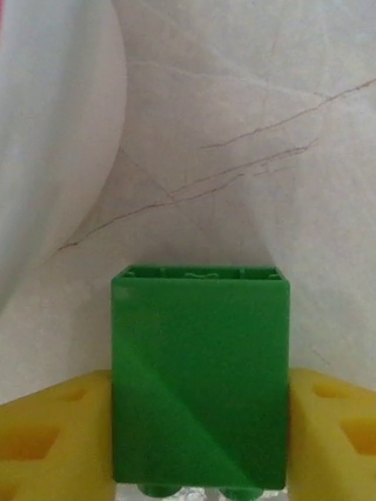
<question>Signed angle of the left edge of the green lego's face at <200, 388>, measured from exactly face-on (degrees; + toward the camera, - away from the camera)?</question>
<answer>-2</answer>
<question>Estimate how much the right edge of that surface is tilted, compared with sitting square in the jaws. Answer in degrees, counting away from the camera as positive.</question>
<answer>-2</answer>
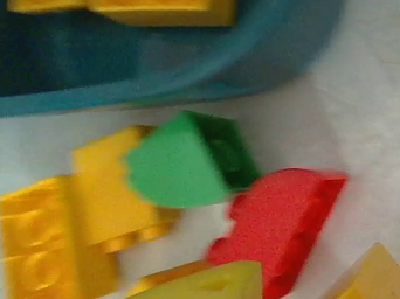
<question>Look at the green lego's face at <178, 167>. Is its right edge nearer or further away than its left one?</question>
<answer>Nearer</answer>
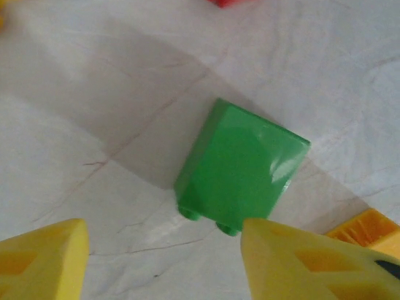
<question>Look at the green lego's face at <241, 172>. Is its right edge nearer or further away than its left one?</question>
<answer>Further away</answer>
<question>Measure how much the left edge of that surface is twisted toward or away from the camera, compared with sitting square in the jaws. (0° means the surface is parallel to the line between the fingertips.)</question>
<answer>Away by 3°</answer>
